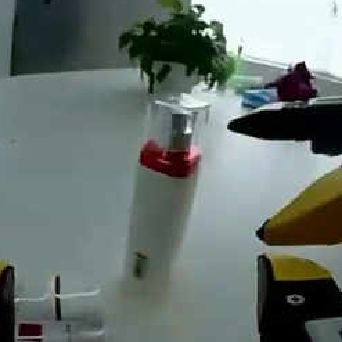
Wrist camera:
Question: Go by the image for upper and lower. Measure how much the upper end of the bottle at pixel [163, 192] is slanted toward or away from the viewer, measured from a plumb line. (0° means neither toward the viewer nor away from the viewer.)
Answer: Away by 4°.

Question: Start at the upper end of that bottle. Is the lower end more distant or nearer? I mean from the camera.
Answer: More distant.

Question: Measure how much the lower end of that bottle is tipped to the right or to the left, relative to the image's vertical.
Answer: Left by 9°.

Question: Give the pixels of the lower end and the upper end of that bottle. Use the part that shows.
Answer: [145, 290] and [177, 93]

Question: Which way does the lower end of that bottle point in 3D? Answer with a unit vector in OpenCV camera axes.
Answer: (-0.14, 0.92, 0.36)

